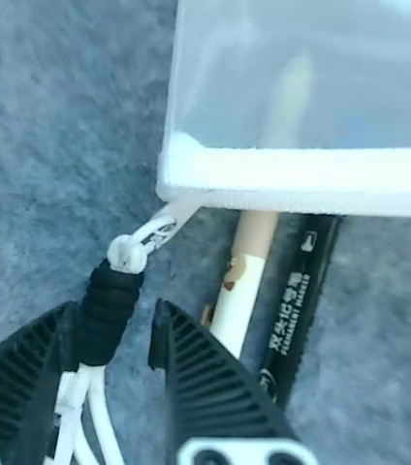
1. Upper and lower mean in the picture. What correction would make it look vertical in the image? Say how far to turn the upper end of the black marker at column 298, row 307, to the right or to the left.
Turn it left by 18°
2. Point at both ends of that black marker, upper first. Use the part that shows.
column 327, row 214 and column 268, row 402
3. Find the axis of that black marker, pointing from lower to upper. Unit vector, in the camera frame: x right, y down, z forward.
[0.29, -0.95, 0.06]
